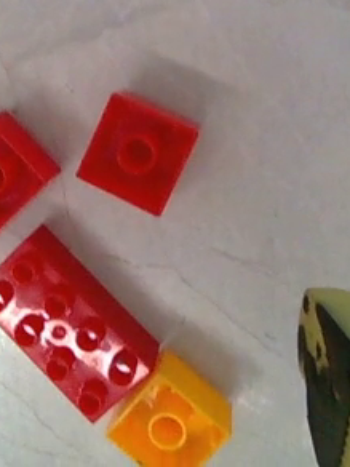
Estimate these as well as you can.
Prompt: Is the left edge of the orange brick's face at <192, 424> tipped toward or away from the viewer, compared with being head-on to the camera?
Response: away from the viewer

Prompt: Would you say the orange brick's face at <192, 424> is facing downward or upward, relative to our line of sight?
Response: downward

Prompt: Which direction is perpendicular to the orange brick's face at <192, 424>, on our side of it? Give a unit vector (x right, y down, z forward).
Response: x=-0.14, y=0.25, z=-0.96

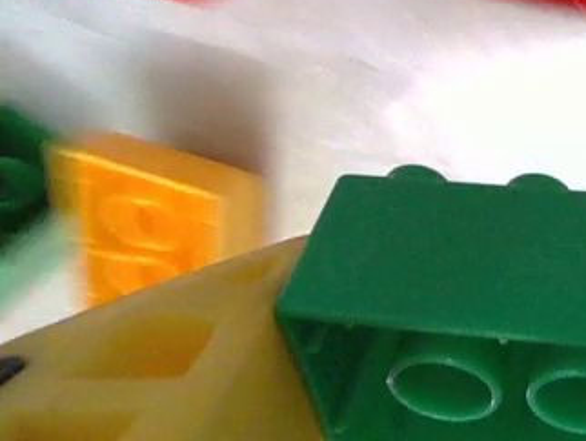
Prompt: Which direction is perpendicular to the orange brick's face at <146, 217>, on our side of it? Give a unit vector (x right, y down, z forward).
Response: x=-0.41, y=0.65, z=-0.64

